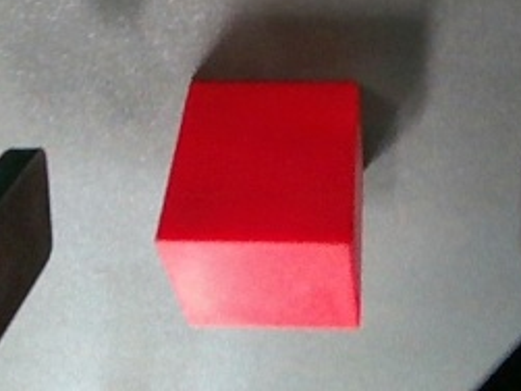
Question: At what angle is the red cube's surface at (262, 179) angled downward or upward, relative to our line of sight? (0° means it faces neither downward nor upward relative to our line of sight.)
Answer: 32 degrees up

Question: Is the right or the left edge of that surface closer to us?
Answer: right

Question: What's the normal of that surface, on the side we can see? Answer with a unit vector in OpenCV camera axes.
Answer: (-0.14, -0.51, -0.85)

